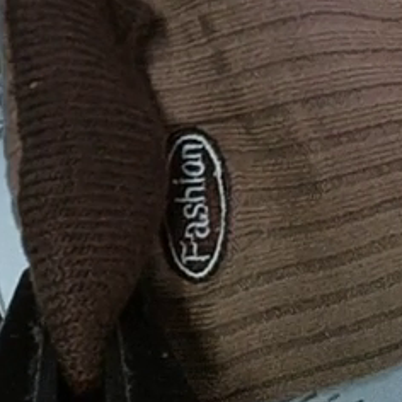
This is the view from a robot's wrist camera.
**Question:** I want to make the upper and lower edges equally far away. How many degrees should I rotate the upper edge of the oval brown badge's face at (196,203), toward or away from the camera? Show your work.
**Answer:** Normal (right, down, forward): [0.02, -0.12, -0.99]
Result: turn it toward the camera by 7 degrees

